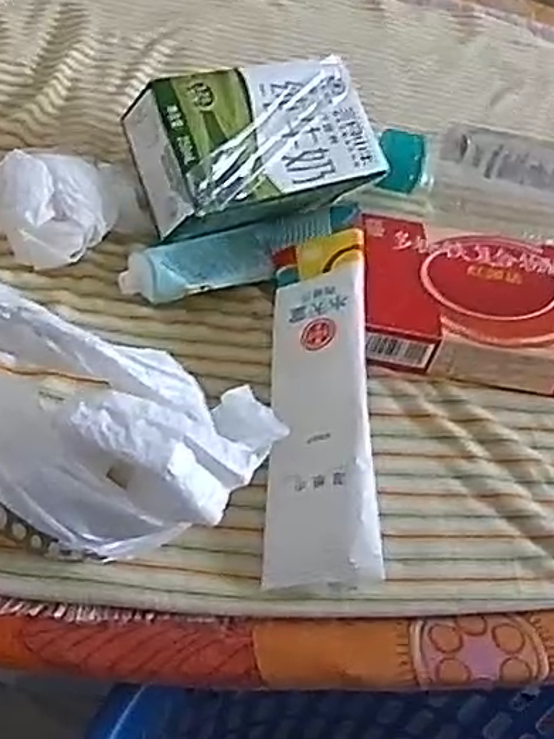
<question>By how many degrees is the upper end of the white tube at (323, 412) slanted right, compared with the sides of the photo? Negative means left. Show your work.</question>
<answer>Ends: upper (320, 230); lower (325, 593)
Result: -1</answer>
